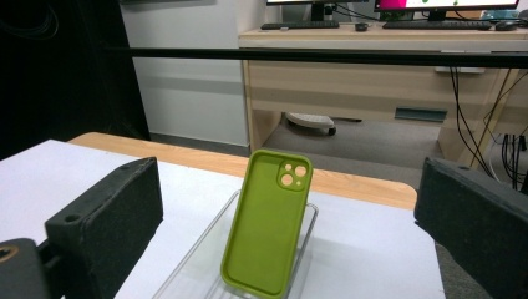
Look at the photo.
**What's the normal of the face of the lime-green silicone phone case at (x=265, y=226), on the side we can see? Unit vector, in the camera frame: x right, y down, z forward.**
[-0.25, -0.30, -0.92]

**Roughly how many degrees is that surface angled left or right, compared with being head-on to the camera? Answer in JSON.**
{"direction": "left", "degrees": 14}

